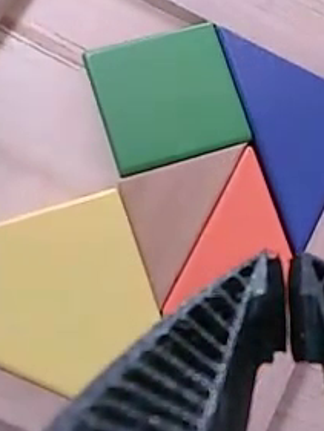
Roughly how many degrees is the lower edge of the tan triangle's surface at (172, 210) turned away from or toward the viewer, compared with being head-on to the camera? toward by 13°
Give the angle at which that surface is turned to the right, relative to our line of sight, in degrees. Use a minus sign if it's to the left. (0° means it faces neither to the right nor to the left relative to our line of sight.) -1
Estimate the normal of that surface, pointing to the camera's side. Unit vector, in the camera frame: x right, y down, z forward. [-0.03, -0.21, -0.98]
